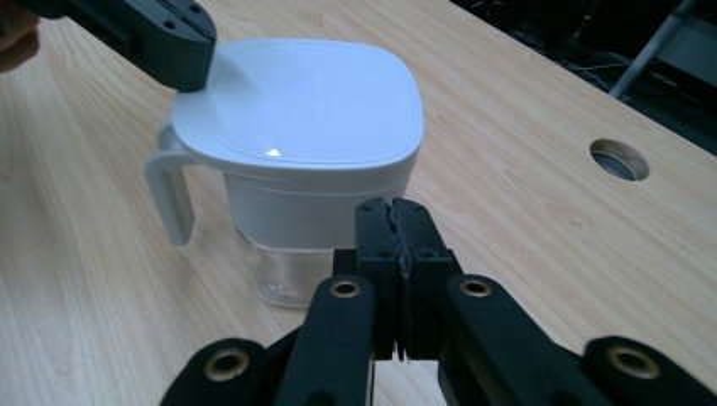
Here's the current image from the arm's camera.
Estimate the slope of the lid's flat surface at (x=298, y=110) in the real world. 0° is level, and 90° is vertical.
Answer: 1 degree
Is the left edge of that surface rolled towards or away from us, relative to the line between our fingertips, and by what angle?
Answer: Towards by 7 degrees
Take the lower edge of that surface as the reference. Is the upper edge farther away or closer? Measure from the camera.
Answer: Farther away
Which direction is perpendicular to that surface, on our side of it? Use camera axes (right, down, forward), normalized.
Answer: x=0.13, y=-0.60, z=-0.79
